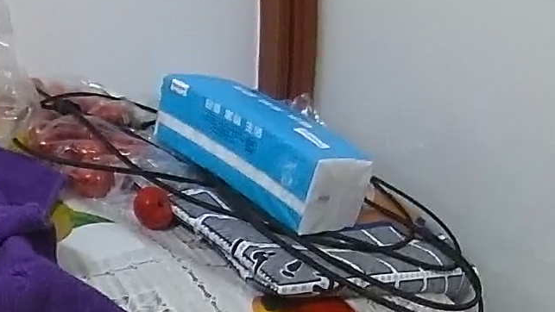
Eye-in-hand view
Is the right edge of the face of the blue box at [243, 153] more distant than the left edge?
No.

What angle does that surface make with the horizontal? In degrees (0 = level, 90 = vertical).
88°.

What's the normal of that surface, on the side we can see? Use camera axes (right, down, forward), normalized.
(-0.59, 0.04, -0.80)

